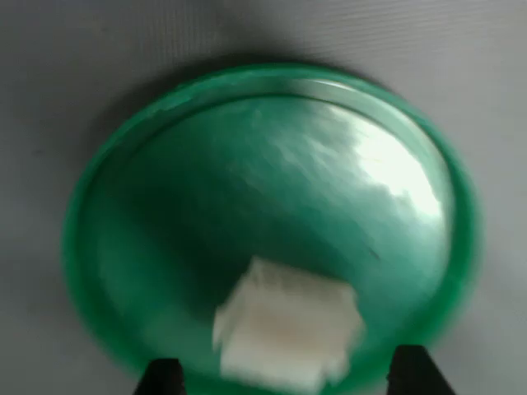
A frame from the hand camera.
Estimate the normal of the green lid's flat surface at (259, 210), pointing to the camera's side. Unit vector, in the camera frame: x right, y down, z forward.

x=0.05, y=0.43, z=-0.90

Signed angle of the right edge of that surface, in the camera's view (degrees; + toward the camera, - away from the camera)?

-3

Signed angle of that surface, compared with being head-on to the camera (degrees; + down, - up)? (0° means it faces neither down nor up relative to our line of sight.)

27

